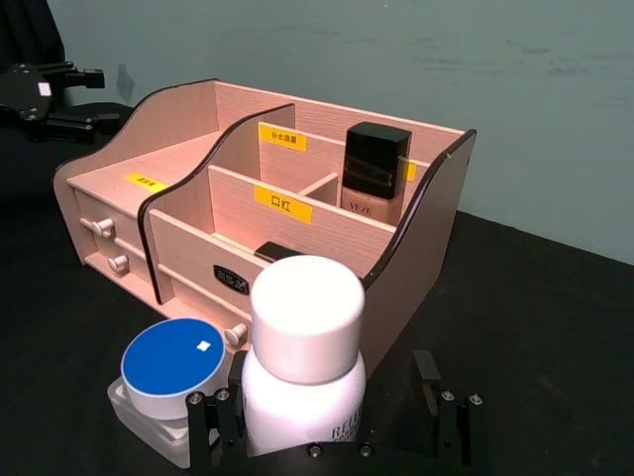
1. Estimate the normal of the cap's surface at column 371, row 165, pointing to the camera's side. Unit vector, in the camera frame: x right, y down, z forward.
(-0.51, 0.44, -0.74)
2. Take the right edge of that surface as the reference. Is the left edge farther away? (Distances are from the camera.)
yes
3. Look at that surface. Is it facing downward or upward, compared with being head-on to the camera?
down
